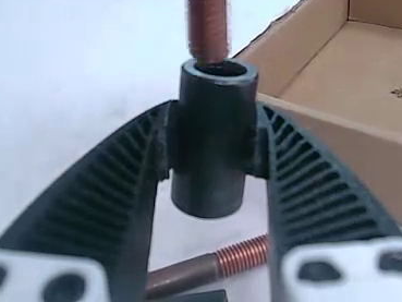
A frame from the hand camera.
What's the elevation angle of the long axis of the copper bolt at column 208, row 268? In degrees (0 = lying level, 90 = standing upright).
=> 6°.
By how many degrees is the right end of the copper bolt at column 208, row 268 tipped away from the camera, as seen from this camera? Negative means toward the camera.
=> 7
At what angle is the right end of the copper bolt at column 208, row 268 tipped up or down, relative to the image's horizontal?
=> Up by 17°.
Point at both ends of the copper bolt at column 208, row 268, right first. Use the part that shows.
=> column 270, row 249 and column 144, row 287
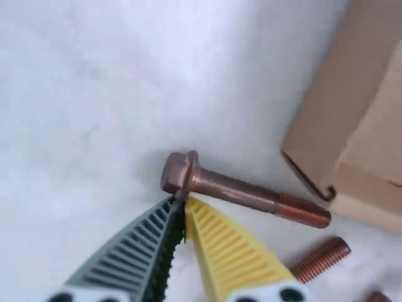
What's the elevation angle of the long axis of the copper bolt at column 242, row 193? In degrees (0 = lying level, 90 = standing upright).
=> 7°.
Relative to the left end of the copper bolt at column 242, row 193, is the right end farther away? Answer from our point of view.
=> Yes.
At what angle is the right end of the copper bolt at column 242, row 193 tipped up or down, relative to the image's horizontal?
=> Down by 17°.
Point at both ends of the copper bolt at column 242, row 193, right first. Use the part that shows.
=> column 330, row 219 and column 163, row 169
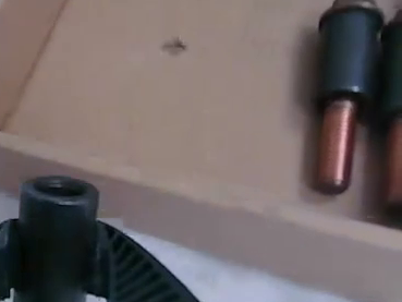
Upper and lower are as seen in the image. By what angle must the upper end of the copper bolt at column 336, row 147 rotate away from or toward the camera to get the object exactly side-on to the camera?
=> Turn it toward the camera by 26°.
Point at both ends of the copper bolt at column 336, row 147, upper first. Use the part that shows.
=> column 340, row 99 and column 332, row 194
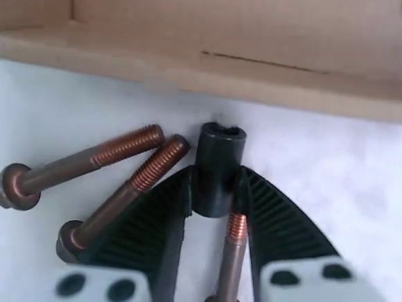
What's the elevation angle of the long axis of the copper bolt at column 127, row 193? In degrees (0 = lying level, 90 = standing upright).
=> 3°.
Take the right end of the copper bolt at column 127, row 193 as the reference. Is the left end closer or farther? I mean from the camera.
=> Farther.
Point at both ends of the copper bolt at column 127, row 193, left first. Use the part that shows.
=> column 58, row 256 and column 185, row 140
